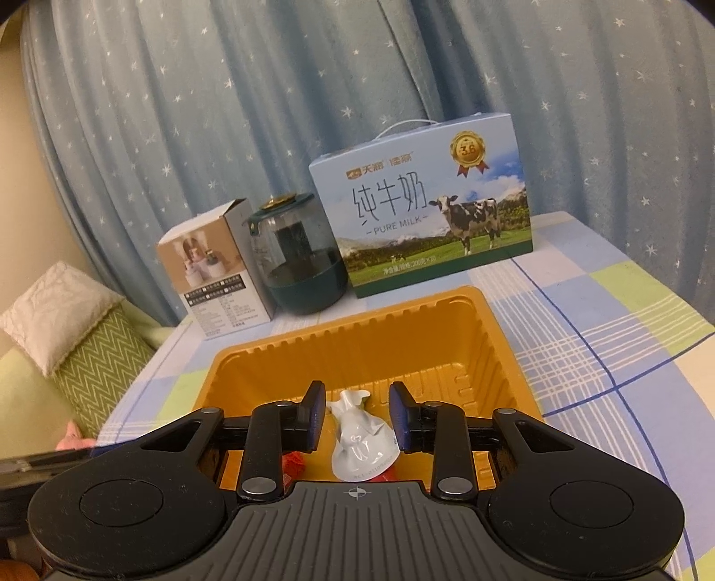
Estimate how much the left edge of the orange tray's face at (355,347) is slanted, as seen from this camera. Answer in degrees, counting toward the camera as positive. -6
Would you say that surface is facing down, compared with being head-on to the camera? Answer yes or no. Yes
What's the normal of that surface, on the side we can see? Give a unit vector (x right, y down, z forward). (-0.09, 0.32, -0.94)
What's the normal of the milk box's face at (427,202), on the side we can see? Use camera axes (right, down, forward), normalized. (-0.04, 0.45, -0.89)
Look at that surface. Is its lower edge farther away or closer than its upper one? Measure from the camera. Farther away
